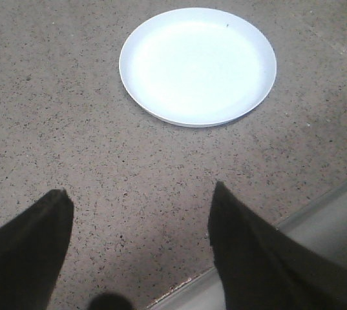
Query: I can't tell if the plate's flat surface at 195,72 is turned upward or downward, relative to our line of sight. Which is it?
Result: Upward.
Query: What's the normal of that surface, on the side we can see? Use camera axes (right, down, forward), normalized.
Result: [0.03, -0.44, -0.90]
